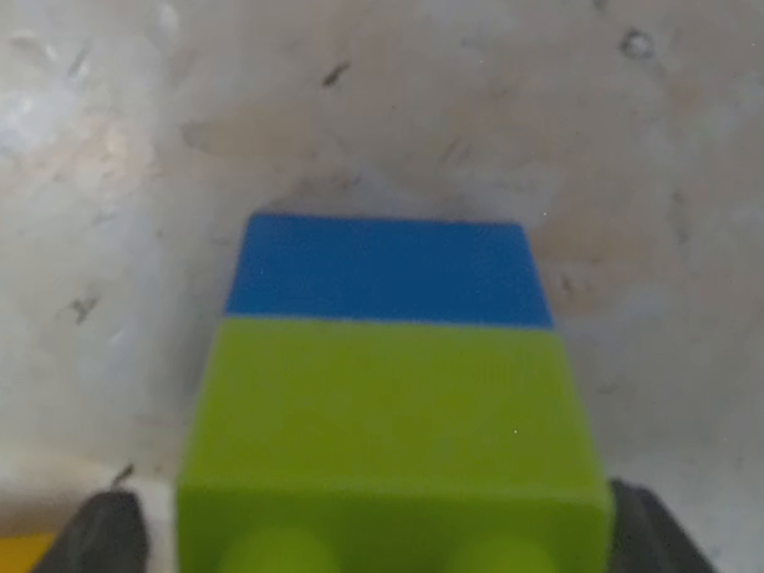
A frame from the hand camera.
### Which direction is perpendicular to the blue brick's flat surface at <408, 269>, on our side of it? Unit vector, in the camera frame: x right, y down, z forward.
x=0.04, y=-0.77, z=-0.63

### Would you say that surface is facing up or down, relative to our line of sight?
Up

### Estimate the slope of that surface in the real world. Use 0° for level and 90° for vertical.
84 degrees

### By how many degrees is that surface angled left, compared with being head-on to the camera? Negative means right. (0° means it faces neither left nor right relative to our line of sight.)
-5

